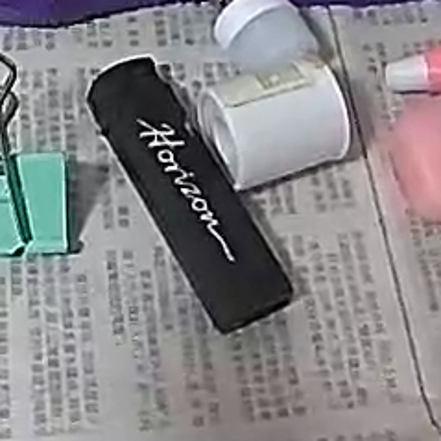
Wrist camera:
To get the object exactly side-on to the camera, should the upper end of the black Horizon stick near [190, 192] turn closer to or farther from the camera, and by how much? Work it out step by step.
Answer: Ends: upper [115, 63]; lower [265, 321]
Axis, lower to upper (right, down, forward): x=-0.47, y=-0.81, z=0.35
Result: Turn it closer to the camera by 23°
